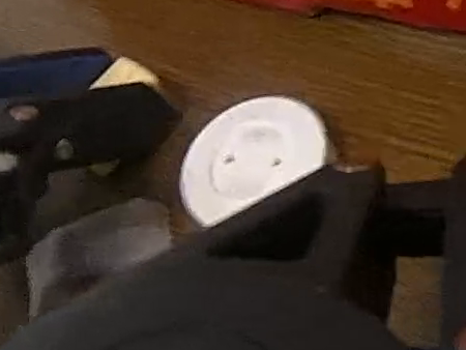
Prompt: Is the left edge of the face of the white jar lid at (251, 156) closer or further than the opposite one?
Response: further

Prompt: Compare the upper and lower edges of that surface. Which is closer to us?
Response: lower

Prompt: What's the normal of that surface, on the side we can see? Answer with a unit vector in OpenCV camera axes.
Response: (-0.43, -0.58, -0.69)

